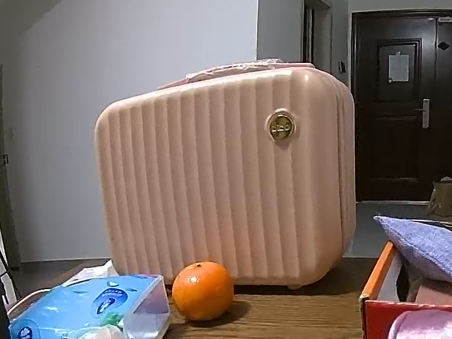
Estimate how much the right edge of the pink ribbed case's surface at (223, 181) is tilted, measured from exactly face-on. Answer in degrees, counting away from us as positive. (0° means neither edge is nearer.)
-27

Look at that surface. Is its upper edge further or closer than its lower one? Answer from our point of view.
closer

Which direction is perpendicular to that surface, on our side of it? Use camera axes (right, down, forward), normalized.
x=-0.45, y=0.12, z=-0.89

